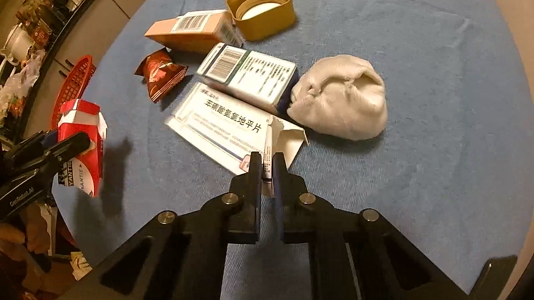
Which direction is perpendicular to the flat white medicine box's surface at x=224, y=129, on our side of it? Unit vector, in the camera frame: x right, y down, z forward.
(-0.35, -0.09, -0.93)
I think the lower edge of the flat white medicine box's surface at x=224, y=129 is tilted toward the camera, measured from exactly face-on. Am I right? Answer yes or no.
yes
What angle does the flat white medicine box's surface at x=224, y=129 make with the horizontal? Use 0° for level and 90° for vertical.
10 degrees
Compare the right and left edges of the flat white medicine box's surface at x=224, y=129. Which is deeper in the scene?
the left edge
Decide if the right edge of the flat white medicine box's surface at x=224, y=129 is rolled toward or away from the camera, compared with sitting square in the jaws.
toward the camera
